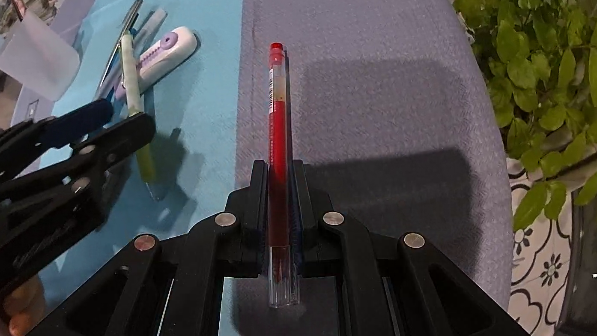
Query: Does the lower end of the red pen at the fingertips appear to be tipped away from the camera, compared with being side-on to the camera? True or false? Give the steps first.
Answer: Ends: lower (280, 307); upper (276, 42)
Axis, upper to lower (right, down, forward): (0.04, 0.98, -0.21)
Result: False
